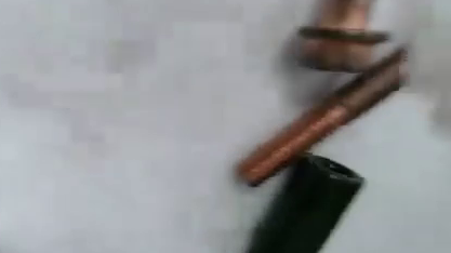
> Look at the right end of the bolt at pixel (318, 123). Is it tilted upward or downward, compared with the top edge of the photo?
upward
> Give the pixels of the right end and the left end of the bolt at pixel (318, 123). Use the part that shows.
(410, 57) and (239, 180)
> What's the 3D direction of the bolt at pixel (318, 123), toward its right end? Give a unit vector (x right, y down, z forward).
[0.79, -0.61, -0.09]
